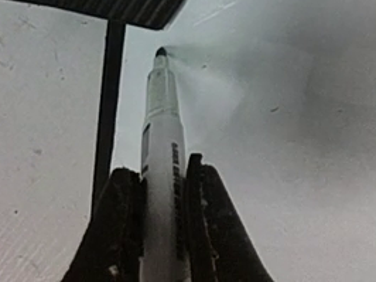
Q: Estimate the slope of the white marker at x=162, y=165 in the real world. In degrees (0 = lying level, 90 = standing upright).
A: 40°
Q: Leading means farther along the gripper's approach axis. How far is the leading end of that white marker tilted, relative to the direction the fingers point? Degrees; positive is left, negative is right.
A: 0
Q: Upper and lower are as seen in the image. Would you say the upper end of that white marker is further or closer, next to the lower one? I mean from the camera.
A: Further
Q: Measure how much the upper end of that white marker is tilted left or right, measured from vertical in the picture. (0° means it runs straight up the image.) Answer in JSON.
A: {"direction": "left", "degrees": 1}
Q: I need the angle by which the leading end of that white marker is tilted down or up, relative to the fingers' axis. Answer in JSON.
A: {"direction": "down", "degrees": 15}
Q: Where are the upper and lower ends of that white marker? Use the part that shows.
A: x=160, y=48 and x=165, y=281
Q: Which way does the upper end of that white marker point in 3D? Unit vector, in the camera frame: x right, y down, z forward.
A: (-0.06, -0.56, 0.82)
